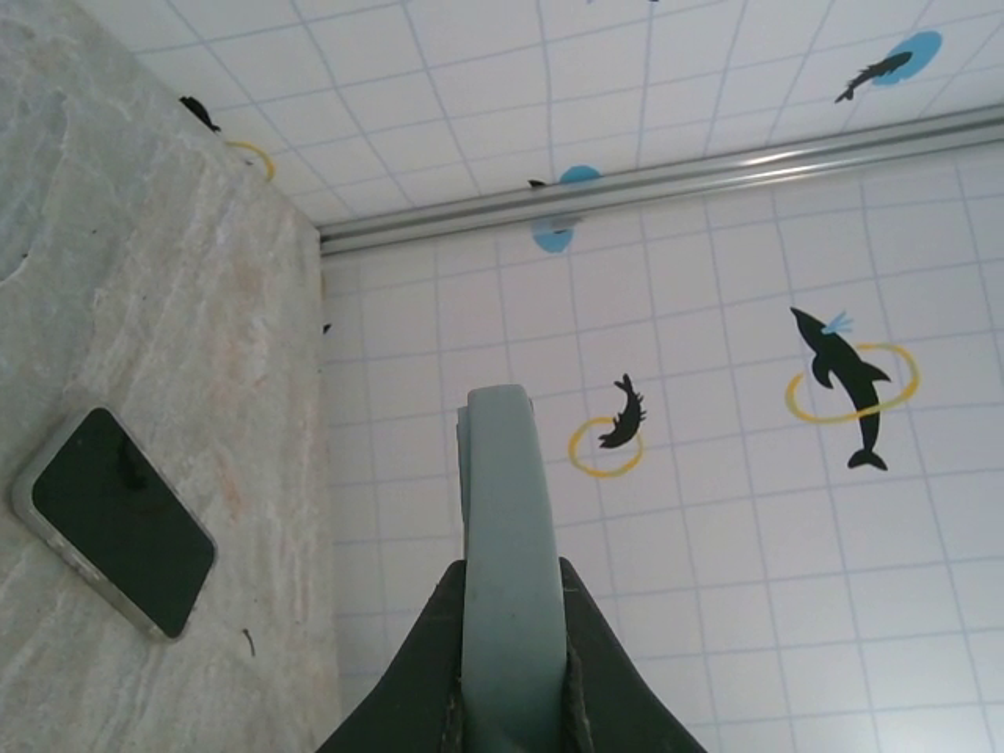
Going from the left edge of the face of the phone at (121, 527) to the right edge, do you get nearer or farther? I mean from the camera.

Farther.

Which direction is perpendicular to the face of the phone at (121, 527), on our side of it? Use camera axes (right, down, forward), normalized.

x=0.98, y=-0.11, z=-0.14

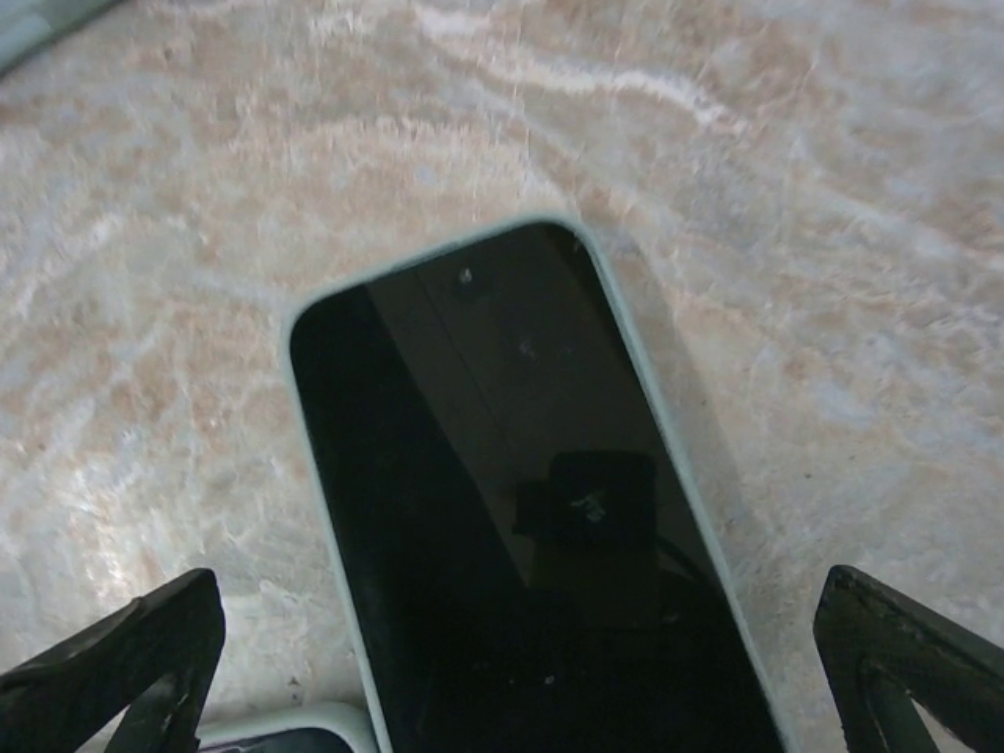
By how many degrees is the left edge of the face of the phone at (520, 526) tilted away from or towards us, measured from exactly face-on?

4° away.

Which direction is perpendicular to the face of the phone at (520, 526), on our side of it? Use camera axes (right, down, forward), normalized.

x=-0.10, y=-0.20, z=-0.97

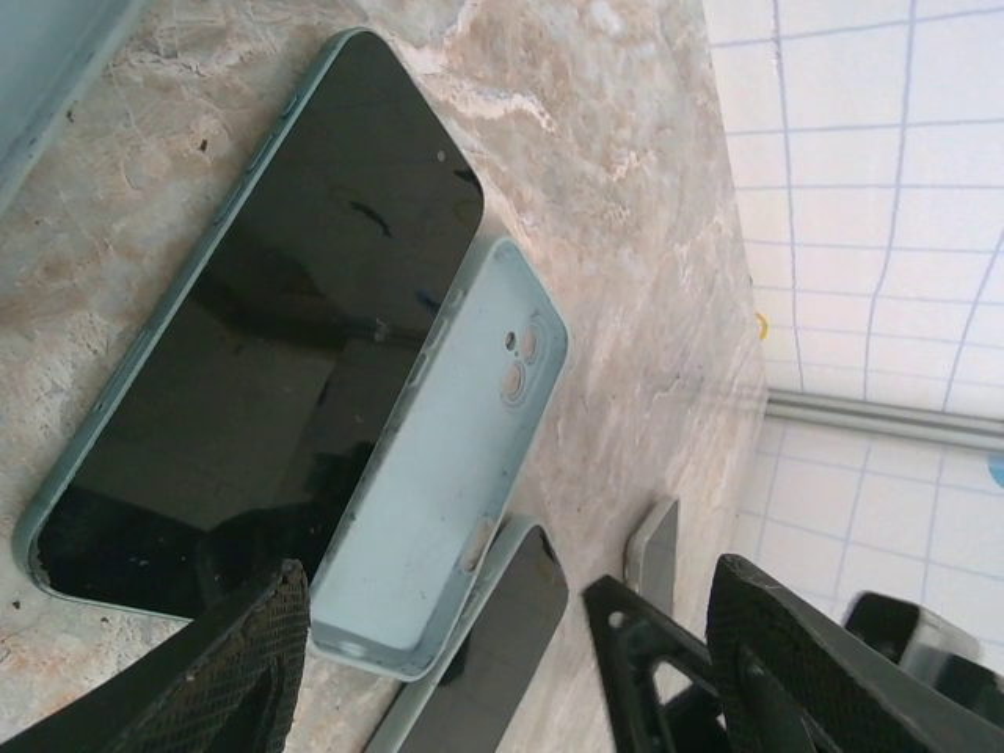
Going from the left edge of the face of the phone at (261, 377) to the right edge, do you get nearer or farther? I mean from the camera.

Farther.

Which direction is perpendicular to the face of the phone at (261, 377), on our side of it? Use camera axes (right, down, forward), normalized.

x=0.82, y=0.15, z=-0.56

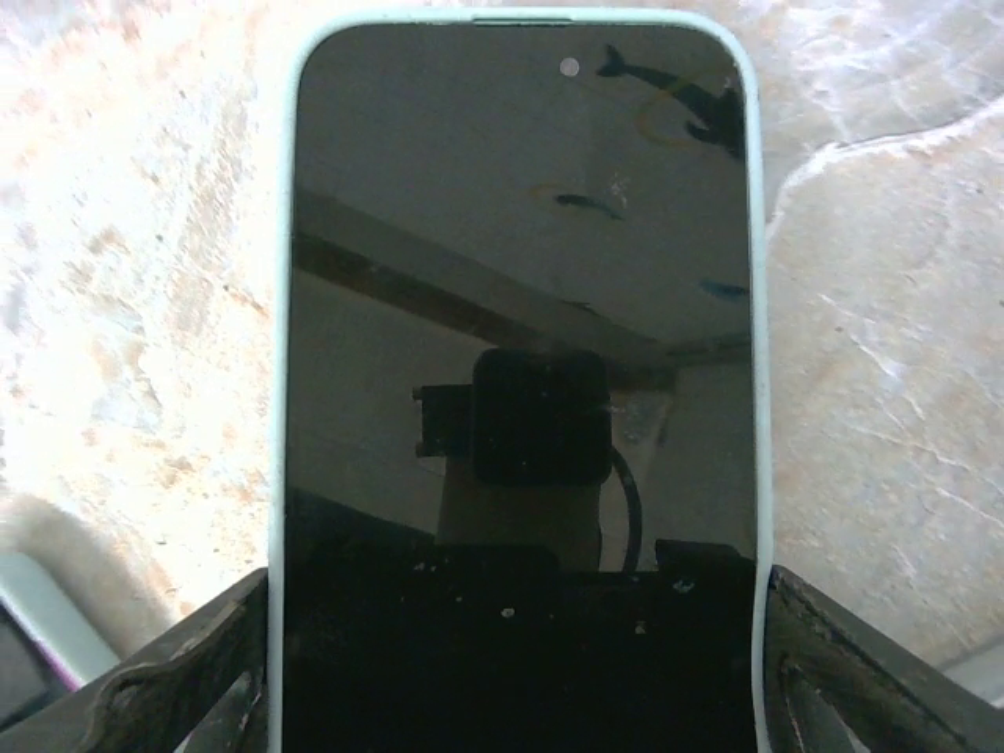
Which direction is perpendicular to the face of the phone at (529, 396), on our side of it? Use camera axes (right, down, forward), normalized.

x=0.00, y=-0.08, z=-1.00

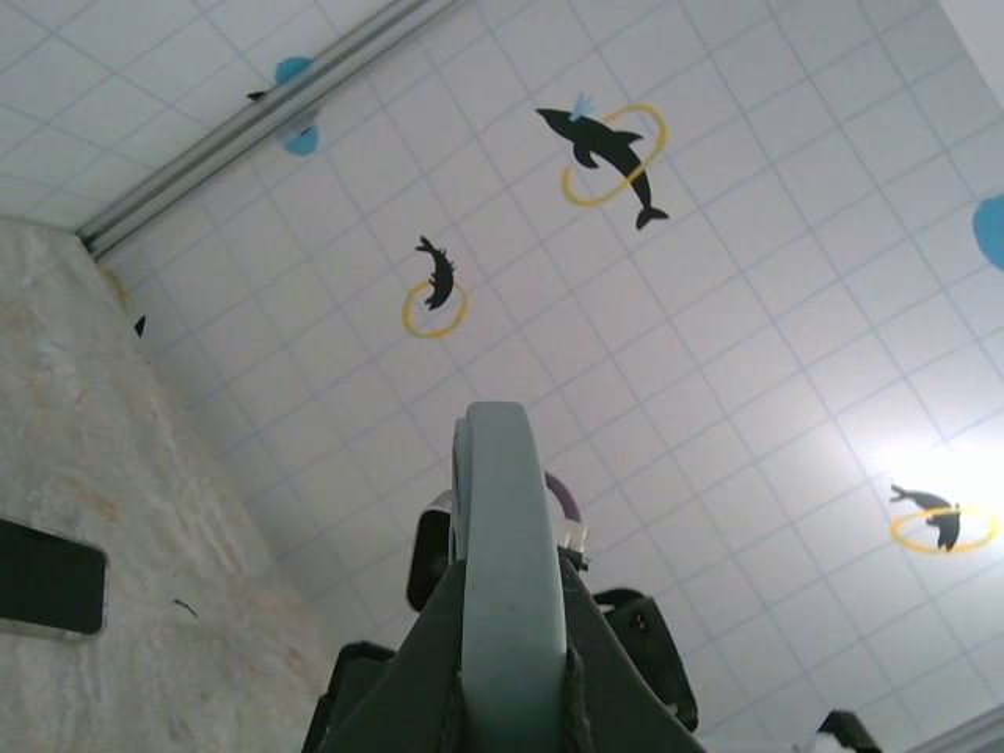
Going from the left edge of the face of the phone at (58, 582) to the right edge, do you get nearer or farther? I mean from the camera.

Farther.

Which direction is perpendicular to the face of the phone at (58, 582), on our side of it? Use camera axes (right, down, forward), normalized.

x=0.85, y=-0.51, z=-0.10

